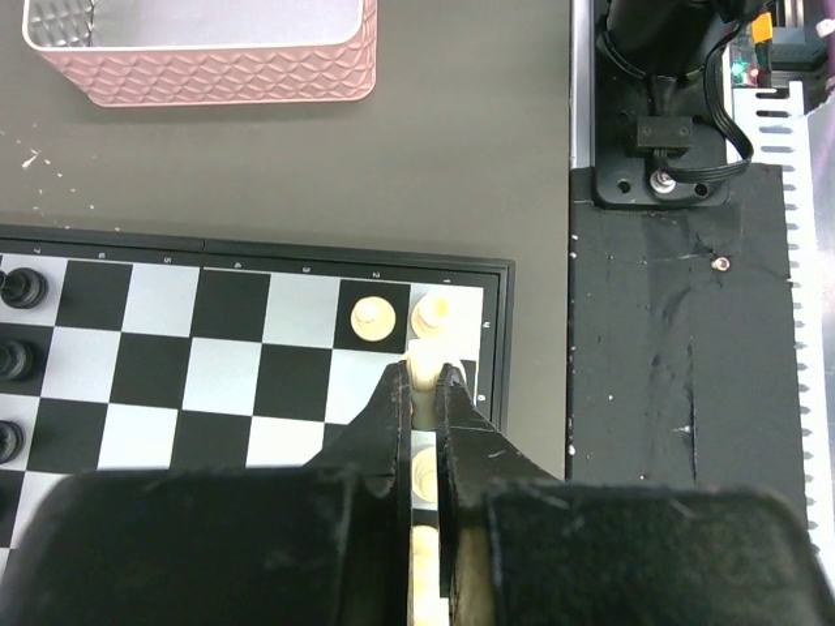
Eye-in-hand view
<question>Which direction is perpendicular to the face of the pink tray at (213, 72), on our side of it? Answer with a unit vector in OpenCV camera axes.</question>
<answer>[0.00, 0.99, -0.16]</answer>
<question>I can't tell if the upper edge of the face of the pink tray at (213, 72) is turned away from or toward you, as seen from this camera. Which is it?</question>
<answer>Toward.</answer>
